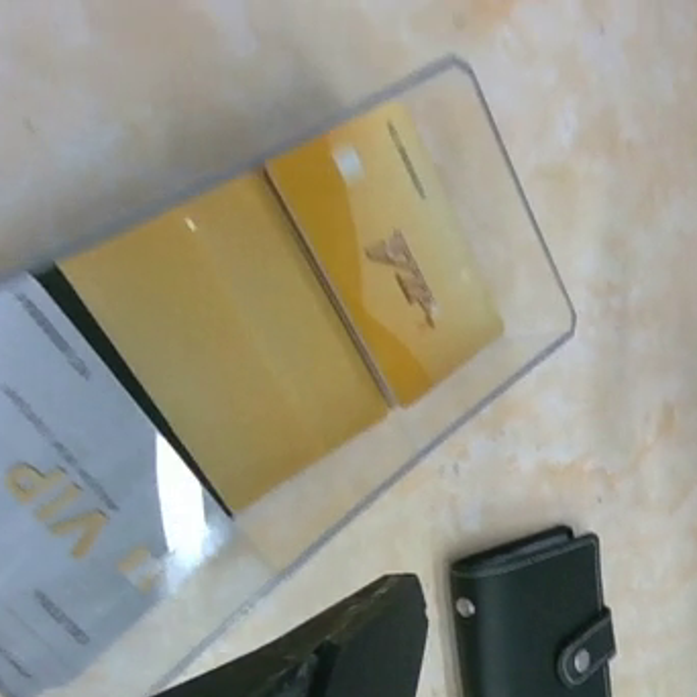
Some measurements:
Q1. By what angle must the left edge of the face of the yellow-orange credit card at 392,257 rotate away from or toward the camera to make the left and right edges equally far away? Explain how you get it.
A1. Normal (right, down, forward): x=0.54, y=-0.06, z=-0.84
Result: turn it away from the camera by 36°

